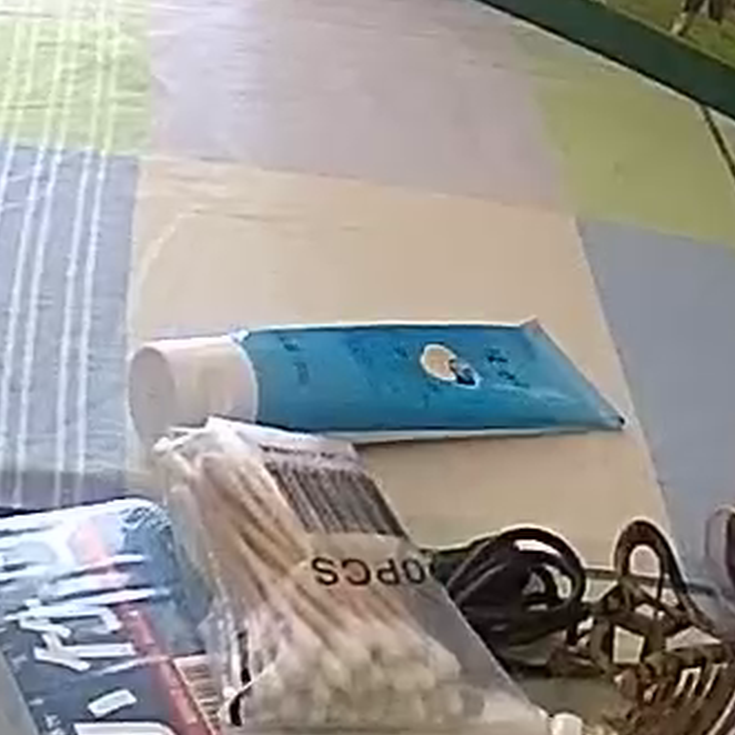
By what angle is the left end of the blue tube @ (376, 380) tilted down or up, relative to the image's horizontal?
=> 1 deg up
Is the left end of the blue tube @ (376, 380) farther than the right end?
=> nope
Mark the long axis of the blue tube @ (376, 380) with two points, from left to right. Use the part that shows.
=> (128, 379) and (622, 391)
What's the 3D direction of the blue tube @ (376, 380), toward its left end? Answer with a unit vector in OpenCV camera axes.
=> [-0.77, 0.00, -0.64]
